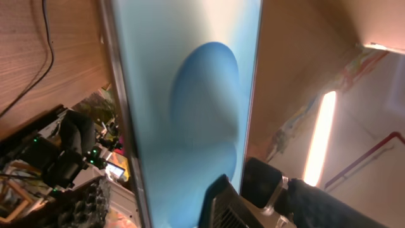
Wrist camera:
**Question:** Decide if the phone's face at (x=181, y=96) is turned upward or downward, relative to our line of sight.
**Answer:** Down

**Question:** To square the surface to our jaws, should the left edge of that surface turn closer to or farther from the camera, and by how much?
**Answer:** Turn it 46° farther from the camera

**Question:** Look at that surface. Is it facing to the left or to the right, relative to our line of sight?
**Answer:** Right

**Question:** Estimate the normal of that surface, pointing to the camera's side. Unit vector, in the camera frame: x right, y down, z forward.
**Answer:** (0.71, 0.31, -0.63)

